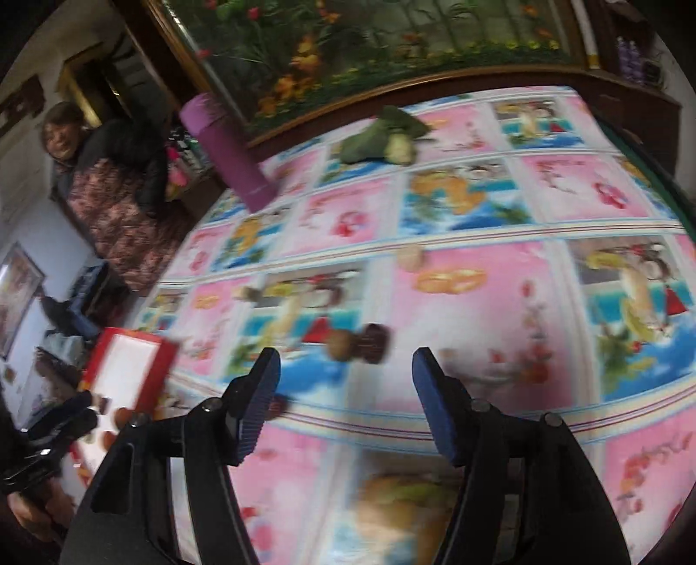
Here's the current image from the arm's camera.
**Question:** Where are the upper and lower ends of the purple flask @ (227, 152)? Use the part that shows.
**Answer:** (191, 99) and (265, 206)

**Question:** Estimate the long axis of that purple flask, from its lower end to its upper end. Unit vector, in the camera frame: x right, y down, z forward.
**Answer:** [-0.38, -0.60, -0.70]

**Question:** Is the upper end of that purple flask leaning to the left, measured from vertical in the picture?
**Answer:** yes

